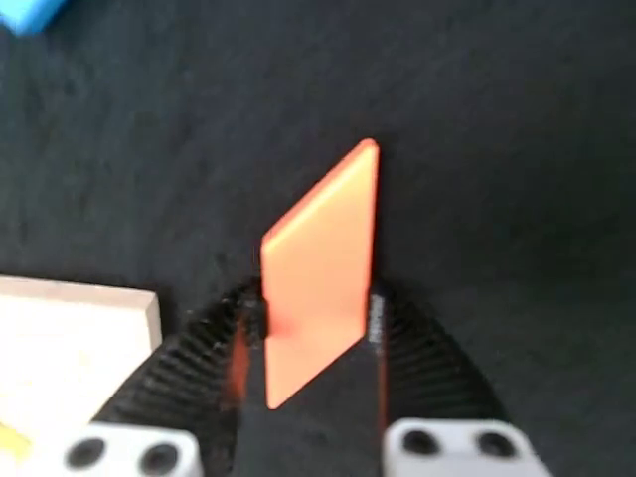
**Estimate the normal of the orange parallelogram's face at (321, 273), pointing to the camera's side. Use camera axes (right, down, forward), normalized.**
(0.05, 0.52, -0.85)

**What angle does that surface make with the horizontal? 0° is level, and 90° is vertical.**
6 degrees

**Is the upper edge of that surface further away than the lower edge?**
no

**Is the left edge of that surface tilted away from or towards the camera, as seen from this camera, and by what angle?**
4 degrees towards the camera

